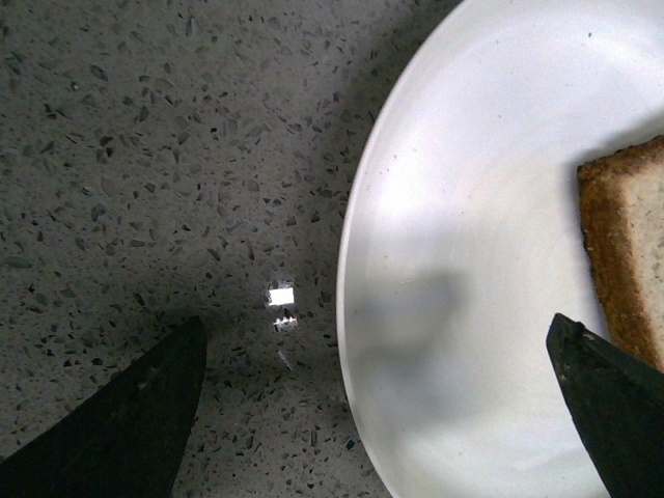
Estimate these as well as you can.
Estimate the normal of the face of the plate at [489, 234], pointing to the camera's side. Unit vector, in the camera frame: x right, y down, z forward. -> [0.31, 0.07, -0.95]
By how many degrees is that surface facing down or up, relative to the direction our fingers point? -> Up by 26 degrees.
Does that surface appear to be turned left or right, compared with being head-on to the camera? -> Right.
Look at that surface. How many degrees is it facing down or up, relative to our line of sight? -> Down by 3 degrees.
